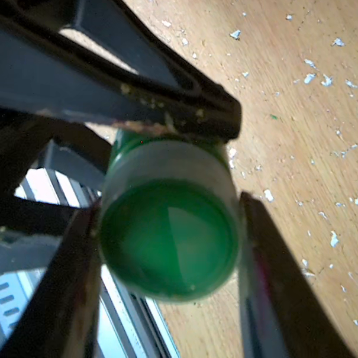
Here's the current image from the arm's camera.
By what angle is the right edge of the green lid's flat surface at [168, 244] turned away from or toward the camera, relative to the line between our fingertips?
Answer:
Toward by 3 degrees.
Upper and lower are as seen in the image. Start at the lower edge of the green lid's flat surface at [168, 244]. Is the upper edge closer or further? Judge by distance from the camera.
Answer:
Closer.
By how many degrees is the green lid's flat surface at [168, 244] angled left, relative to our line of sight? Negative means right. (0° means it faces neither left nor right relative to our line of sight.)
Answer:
2
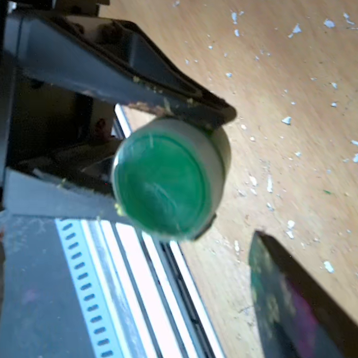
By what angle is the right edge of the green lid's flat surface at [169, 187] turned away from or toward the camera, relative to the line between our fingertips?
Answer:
Toward by 21 degrees.
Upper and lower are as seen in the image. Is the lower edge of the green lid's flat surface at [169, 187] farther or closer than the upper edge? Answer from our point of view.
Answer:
Farther.
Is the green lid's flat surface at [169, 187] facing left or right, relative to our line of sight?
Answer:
Left.
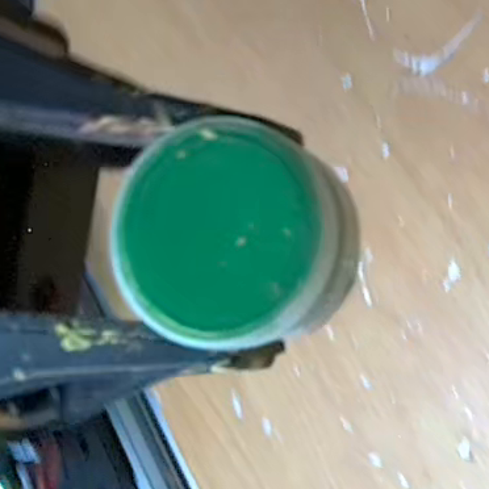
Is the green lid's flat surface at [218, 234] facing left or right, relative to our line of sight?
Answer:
Left.
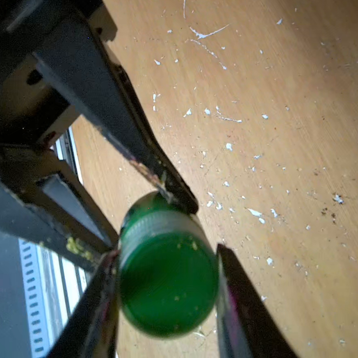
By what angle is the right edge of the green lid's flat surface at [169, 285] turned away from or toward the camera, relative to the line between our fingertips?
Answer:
Away by 1 degree.
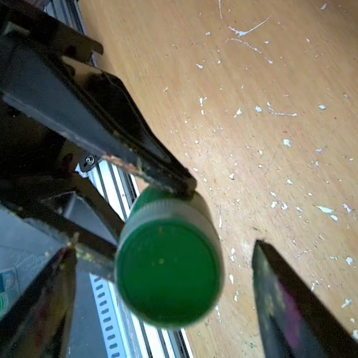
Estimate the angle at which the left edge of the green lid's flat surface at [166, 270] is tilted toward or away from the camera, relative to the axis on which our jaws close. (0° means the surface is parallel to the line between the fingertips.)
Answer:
Away by 5 degrees.
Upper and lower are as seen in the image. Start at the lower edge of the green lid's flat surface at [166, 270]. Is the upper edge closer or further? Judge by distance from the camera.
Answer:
Closer.
